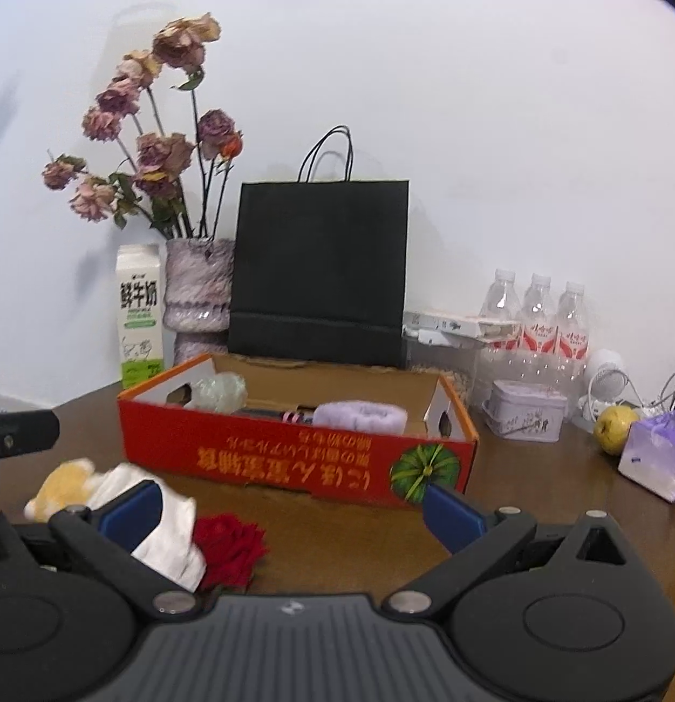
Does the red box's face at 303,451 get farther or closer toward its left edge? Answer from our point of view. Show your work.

Normal (right, down, forward): x=-0.11, y=0.22, z=-0.97
Result: farther

